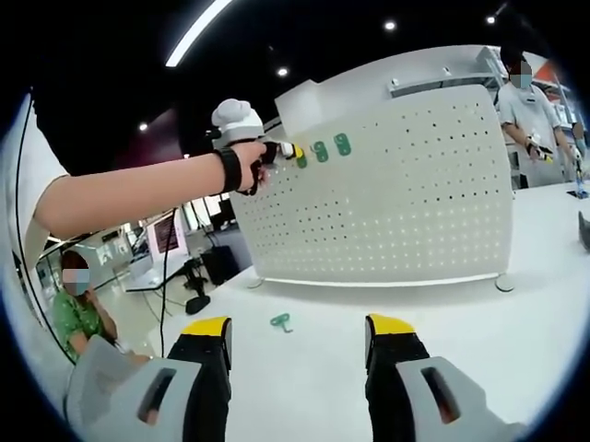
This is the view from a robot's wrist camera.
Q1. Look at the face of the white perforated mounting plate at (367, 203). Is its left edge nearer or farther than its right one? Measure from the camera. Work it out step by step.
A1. Normal (right, down, forward): [-0.56, 0.31, -0.77]
Result: Farther

